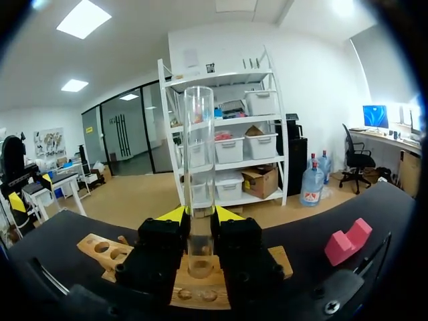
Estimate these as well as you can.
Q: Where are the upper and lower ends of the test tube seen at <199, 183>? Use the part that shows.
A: <198, 86> and <201, 278>
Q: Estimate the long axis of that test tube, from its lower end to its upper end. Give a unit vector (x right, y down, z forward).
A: x=-0.02, y=-1.00, z=0.06
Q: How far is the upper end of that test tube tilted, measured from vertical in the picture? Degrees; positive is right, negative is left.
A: -1
